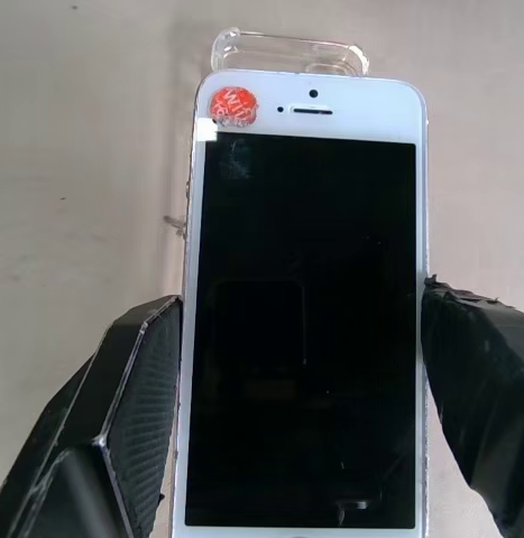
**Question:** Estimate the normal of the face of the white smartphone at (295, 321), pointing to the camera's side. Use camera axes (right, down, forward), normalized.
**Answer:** x=0.02, y=-0.18, z=-0.98

